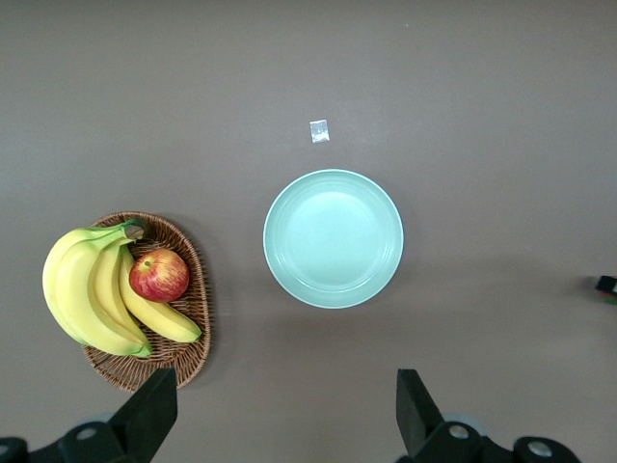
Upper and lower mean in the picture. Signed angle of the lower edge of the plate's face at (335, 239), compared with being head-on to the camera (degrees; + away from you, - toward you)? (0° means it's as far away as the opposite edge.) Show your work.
Normal (right, down, forward): [-0.06, 0.08, -0.99]
Result: 6
